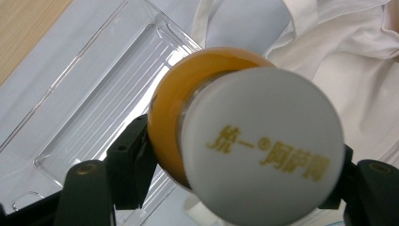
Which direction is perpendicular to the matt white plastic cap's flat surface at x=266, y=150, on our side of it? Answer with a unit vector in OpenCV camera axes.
(0.03, 0.03, -1.00)

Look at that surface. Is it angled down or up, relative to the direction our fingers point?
Up

